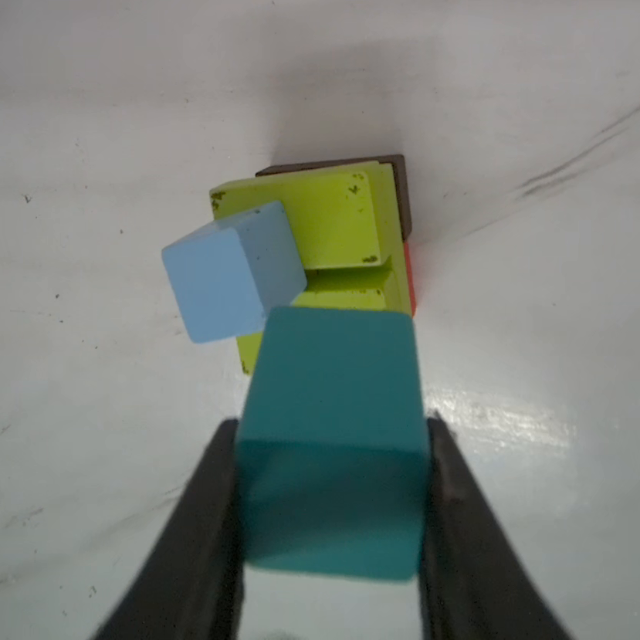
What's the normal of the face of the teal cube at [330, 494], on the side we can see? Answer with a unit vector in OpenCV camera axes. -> [-0.08, 0.48, -0.88]
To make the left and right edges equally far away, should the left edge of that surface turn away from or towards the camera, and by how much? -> Turn it towards the camera by 5 deg.
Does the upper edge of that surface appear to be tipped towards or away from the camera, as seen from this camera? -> Towards.
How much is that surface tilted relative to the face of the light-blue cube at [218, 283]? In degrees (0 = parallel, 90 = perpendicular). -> 17 deg.
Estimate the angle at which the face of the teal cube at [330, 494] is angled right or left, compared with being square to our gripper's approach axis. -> Left by 5 deg.
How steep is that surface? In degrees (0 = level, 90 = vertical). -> 17 deg.
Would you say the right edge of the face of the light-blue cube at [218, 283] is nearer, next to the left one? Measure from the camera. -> Yes.
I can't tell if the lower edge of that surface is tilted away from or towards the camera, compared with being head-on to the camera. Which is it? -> Away.
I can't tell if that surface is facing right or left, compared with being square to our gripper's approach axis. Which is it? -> Left.
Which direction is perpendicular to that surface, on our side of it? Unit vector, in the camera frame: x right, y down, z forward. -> [-0.36, 0.43, -0.83]
